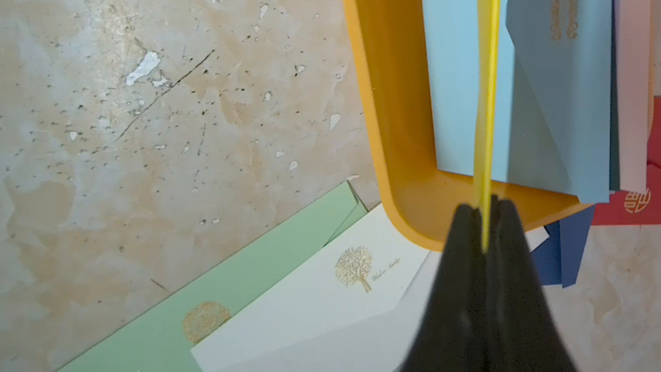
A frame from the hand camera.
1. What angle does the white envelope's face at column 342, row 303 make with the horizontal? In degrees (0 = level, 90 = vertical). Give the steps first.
Normal (right, down, forward): x=0.00, y=0.57, z=-0.82
Up: x=0.00, y=0.57, z=-0.82
Result: 0 degrees
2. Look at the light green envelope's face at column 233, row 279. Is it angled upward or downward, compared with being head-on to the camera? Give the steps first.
Normal (right, down, forward): x=0.01, y=0.56, z=-0.83
Result: downward
